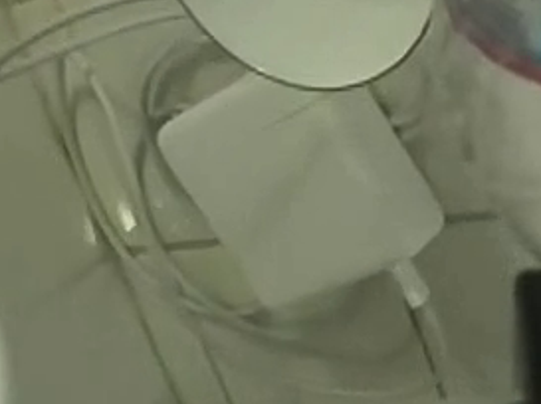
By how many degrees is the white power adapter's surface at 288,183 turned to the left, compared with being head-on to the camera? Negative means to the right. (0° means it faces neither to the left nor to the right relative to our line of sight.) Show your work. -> Normal (right, down, forward): [-0.52, 0.43, -0.74]
Result: 34
